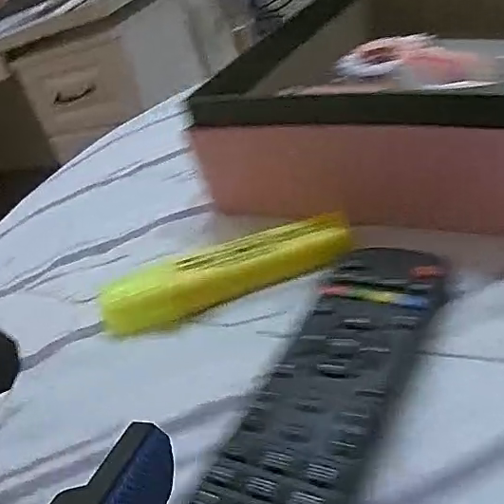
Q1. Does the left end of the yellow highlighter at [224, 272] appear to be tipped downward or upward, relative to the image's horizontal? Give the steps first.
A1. Ends: left [101, 317]; right [349, 229]
Result: Down.

